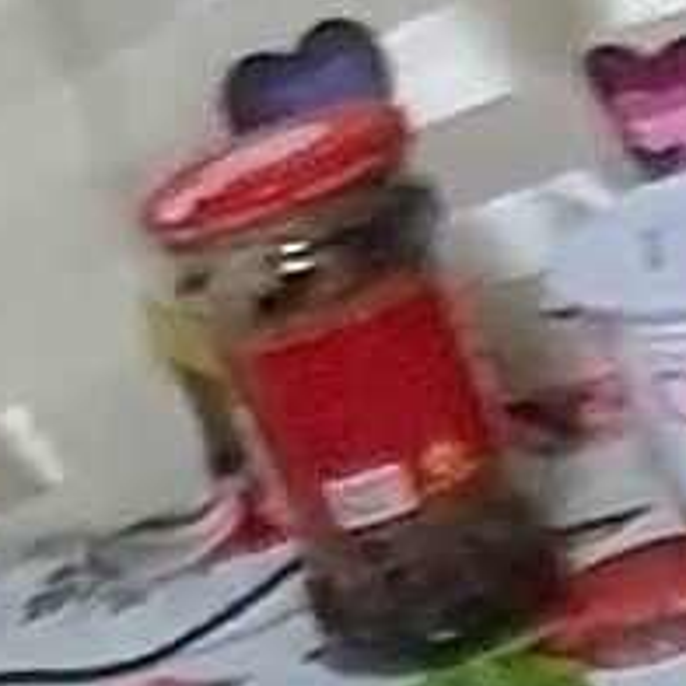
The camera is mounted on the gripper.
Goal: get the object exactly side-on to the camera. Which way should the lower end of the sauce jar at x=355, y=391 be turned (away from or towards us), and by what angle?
Turn it towards us by 20°.
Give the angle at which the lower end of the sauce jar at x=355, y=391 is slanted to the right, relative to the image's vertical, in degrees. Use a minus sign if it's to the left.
21
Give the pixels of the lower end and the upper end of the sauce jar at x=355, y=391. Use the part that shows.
x=456, y=656 and x=256, y=127
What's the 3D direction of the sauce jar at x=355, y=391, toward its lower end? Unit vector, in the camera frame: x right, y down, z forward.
(0.34, 0.89, 0.31)
